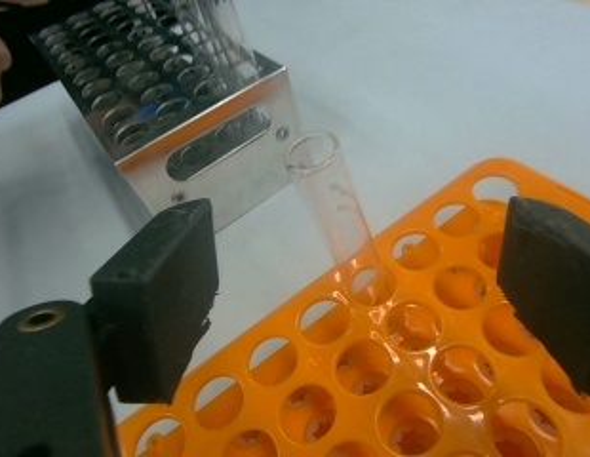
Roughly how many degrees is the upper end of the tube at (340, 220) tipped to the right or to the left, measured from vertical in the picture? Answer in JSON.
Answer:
{"direction": "left", "degrees": 25}
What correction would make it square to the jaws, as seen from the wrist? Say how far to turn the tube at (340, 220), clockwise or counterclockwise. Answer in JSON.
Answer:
{"turn": "CW", "degrees": 21}
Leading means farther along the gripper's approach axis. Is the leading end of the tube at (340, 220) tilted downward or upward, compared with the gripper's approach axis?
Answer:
down
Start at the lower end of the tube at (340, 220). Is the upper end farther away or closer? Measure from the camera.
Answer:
closer
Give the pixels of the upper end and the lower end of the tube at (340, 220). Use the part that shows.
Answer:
(302, 136) and (379, 303)
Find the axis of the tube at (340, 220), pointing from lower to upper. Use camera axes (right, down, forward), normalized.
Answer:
(-0.36, -0.58, -0.73)
